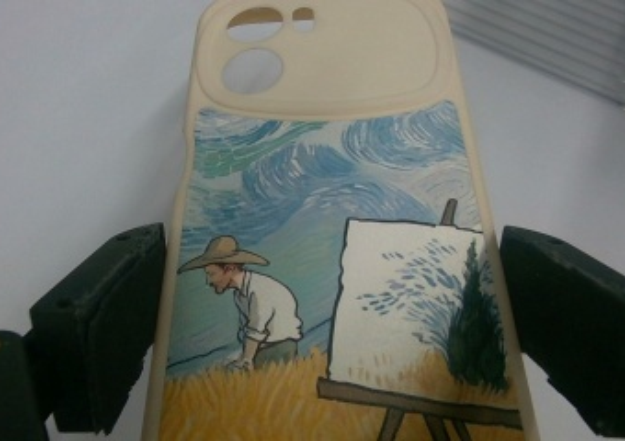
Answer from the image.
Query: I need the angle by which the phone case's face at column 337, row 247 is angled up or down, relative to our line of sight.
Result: Up by 21 deg
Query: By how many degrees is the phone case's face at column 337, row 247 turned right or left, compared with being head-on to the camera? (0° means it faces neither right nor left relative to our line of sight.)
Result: Right by 6 deg
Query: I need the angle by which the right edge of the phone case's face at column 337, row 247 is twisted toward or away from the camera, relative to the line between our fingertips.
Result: 0 deg
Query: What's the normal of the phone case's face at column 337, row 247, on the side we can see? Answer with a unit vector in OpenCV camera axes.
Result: [0.04, -0.41, -0.91]
